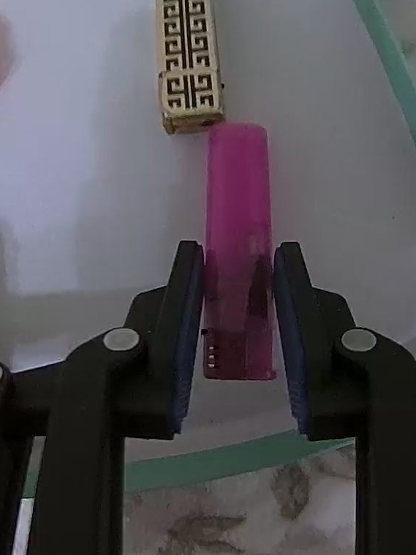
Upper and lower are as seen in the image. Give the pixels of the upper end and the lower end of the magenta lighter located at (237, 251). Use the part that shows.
(240, 122) and (235, 380)
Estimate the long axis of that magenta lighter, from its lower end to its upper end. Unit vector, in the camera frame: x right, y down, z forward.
x=0.03, y=-1.00, z=0.07
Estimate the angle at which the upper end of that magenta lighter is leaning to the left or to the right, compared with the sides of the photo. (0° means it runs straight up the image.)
to the right by 1 deg
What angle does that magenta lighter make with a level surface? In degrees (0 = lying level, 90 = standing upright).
6 deg
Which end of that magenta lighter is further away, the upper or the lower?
the upper end
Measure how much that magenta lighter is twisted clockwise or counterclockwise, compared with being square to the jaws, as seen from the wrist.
clockwise by 1 deg
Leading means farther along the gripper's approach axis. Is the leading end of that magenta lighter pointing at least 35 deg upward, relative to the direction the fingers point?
yes
